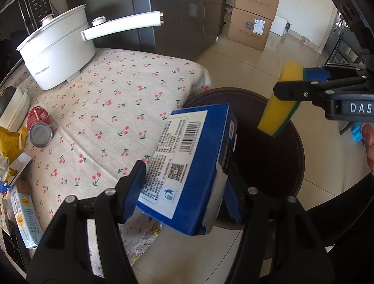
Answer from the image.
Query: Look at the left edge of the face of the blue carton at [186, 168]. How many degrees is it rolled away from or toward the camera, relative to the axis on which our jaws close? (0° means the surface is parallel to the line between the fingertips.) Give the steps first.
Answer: Normal (right, down, forward): [-0.49, -0.44, -0.75]
Line between the fingertips: [1.00, 0.00, 0.06]
Result: 32° away
